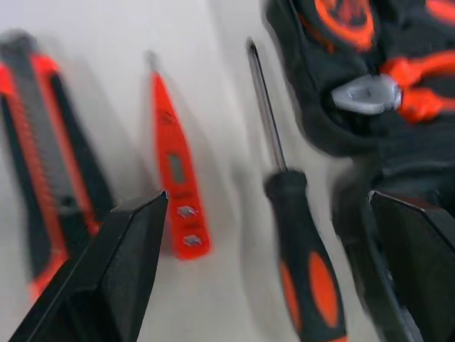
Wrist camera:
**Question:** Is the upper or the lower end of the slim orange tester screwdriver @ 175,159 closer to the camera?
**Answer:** lower

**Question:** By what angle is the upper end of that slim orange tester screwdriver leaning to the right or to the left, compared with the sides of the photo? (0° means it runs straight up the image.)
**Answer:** 13 degrees left

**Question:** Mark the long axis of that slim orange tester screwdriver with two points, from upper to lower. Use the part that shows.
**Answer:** 151,51 and 197,257

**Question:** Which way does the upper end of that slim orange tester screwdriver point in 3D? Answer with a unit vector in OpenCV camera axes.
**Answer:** (-0.25, -0.90, 0.35)

